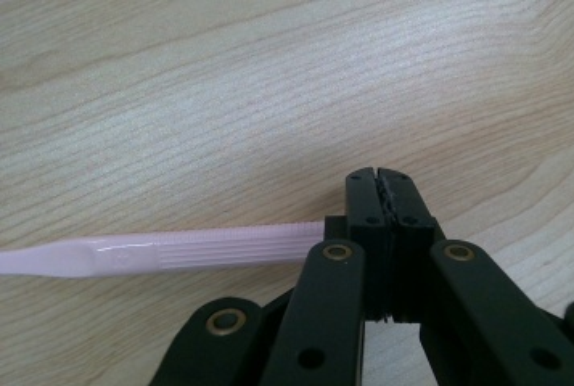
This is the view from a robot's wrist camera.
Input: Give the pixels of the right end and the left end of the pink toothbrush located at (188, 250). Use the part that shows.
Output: (323, 240) and (0, 265)
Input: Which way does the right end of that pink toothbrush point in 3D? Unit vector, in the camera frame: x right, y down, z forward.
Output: [1.00, -0.06, -0.03]
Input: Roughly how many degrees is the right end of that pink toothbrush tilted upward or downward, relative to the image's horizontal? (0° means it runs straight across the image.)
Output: Up by 4°
